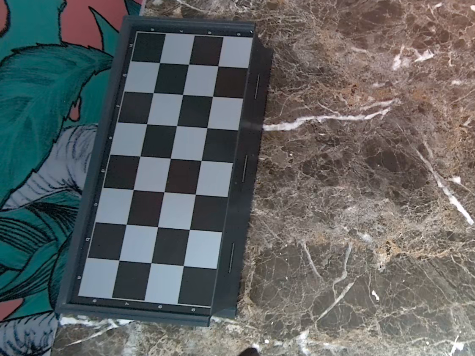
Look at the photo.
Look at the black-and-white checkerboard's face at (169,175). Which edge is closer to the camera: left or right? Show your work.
Normal (right, down, forward): (-0.50, -0.23, -0.84)
Result: The right edge.
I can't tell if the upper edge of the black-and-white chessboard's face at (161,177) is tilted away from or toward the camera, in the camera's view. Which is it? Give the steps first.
Normal (right, down, forward): (-0.50, -0.23, -0.84)
Result: Away from the camera.
